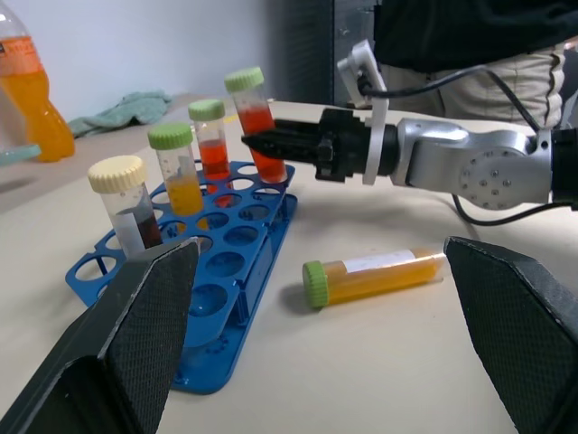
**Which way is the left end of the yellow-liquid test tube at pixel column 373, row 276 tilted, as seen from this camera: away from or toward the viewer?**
toward

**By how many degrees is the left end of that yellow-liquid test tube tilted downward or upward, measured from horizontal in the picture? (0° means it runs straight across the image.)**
down by 11°

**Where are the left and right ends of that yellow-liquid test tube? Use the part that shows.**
column 304, row 289 and column 447, row 261

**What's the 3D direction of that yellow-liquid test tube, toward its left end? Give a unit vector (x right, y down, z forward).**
(-0.97, 0.14, -0.20)

